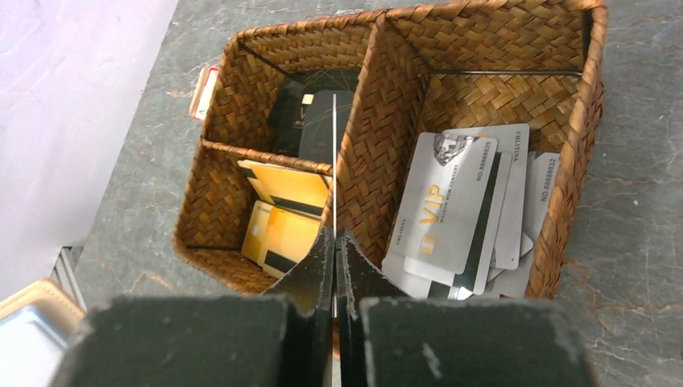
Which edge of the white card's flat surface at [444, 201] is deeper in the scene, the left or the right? left
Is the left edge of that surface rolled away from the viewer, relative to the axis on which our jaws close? yes
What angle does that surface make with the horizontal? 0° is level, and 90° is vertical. 2°
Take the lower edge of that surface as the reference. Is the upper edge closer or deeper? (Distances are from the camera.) deeper
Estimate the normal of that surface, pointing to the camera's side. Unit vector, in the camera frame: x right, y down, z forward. [-0.60, -0.19, -0.77]
